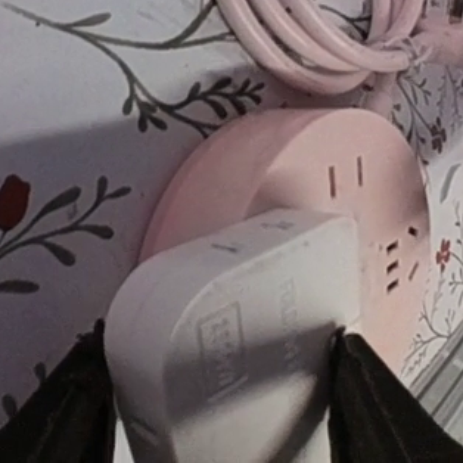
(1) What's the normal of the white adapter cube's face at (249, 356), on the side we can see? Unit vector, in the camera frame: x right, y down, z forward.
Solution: x=0.70, y=0.13, z=-0.70
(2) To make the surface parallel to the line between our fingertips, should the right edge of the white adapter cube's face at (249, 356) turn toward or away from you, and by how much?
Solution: Turn it 43° toward me.
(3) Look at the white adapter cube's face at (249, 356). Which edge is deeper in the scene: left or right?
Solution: Right.
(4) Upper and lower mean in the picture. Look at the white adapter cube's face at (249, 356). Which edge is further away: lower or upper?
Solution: Lower.
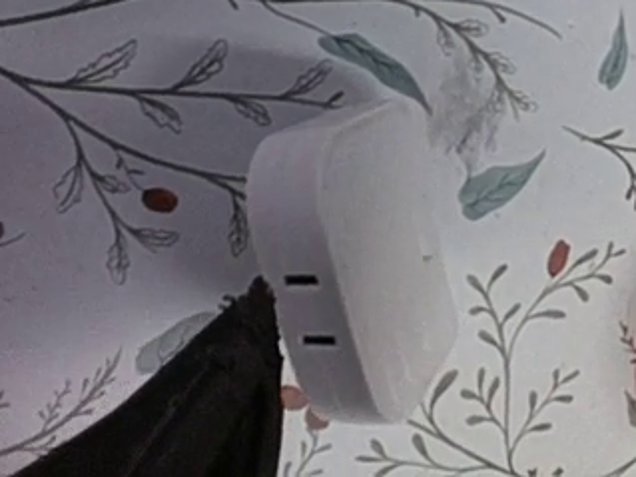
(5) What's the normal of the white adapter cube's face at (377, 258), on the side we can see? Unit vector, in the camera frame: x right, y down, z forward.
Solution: x=0.85, y=-0.06, z=-0.52
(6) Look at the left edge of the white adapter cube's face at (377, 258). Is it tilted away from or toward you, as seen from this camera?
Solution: Toward.
